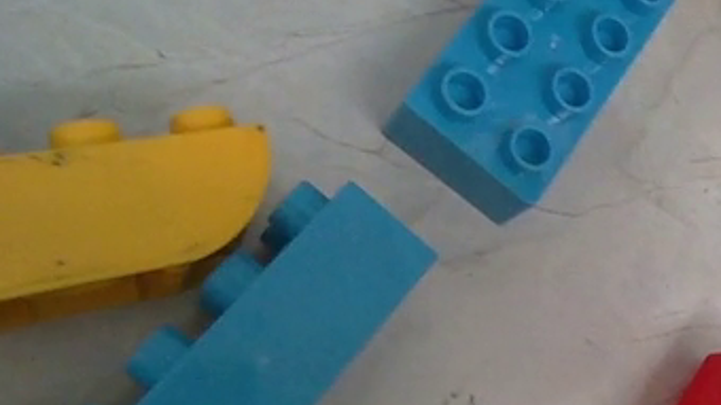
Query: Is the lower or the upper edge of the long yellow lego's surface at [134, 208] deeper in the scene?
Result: The upper edge
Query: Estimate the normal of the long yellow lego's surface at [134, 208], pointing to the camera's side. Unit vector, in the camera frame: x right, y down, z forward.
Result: (0.21, -0.23, -0.95)
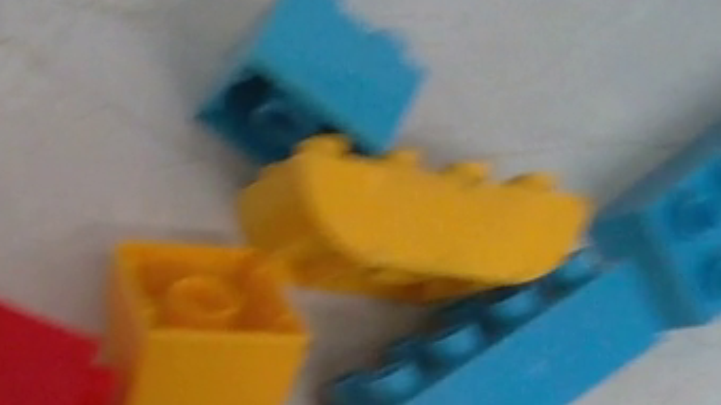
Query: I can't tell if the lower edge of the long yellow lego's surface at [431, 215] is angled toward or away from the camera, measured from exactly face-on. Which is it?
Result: Toward the camera
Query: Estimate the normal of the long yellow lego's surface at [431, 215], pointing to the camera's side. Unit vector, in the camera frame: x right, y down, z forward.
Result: (0.51, -0.23, -0.83)
